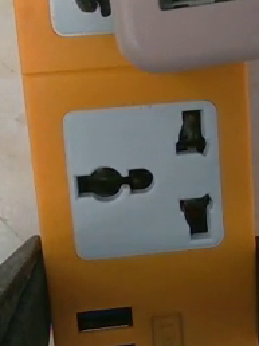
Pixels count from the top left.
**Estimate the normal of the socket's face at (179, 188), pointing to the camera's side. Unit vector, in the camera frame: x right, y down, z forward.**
[0.03, 0.20, -0.98]

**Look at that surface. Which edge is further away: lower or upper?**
Lower.

